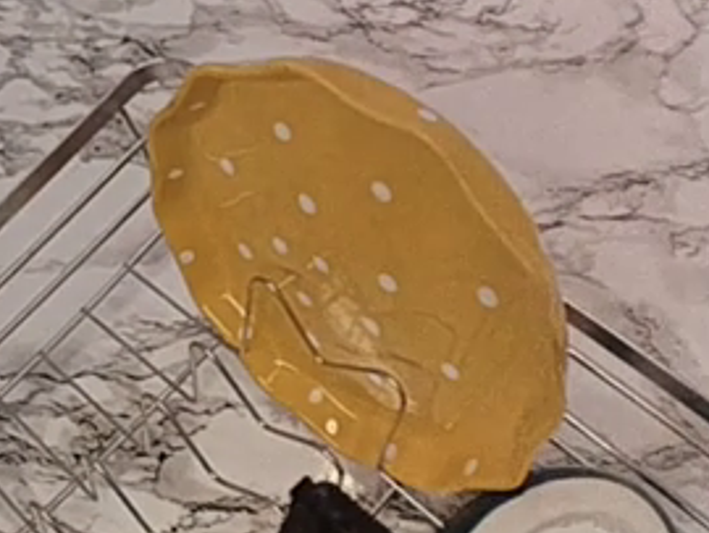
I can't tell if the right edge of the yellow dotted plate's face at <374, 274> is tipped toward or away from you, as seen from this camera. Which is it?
Toward
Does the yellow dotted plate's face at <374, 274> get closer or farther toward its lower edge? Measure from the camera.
Farther
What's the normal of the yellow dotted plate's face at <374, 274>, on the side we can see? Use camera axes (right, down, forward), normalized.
[-0.61, 0.57, -0.55]
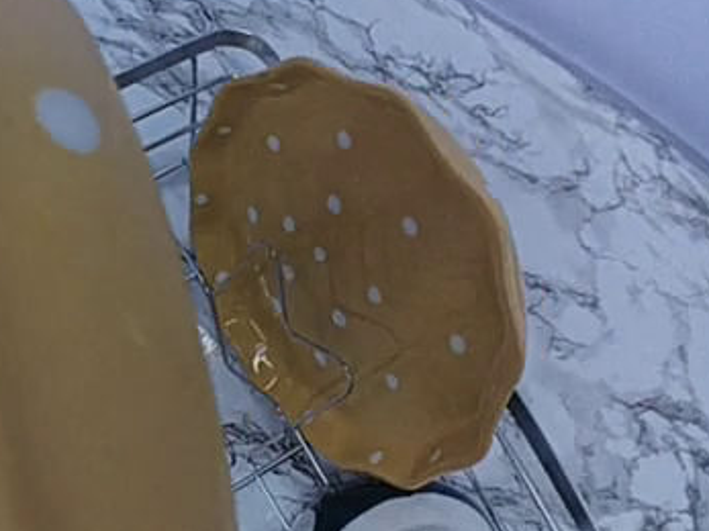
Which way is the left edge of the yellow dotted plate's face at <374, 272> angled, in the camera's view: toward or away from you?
Away
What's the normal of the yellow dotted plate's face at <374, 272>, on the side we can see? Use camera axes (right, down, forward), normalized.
[-0.67, 0.35, -0.66]
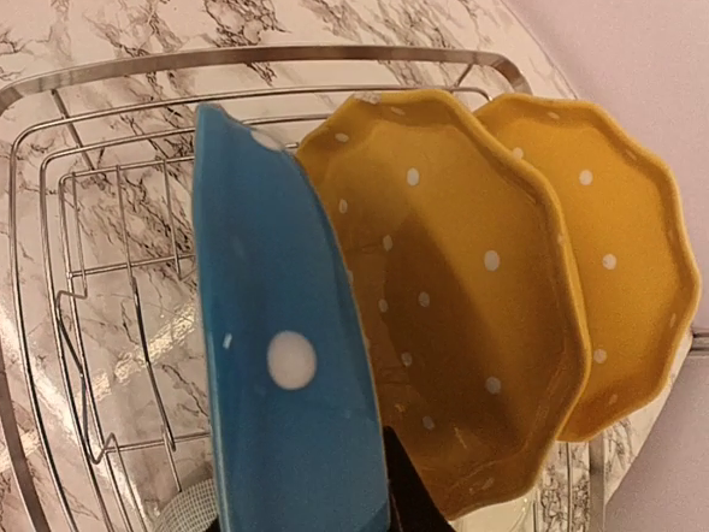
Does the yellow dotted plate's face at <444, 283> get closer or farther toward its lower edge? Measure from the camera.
Farther
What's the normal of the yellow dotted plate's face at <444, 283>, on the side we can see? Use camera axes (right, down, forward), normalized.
[-0.81, 0.16, -0.57]
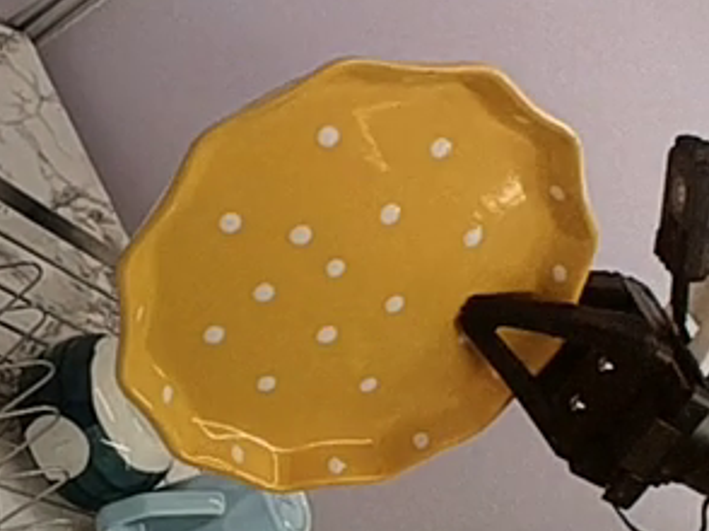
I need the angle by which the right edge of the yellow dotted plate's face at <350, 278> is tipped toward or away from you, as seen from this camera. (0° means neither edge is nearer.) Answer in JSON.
{"direction": "away", "degrees": 24}
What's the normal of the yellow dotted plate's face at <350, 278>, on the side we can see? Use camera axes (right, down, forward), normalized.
[0.35, 0.50, -0.79]
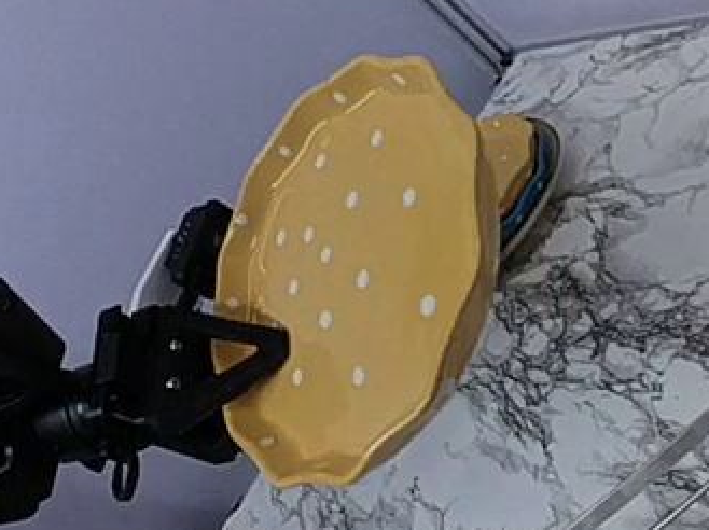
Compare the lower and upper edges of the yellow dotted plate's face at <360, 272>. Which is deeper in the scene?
The upper edge
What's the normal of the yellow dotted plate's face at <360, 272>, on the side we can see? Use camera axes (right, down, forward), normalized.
[-0.77, -0.20, -0.61]
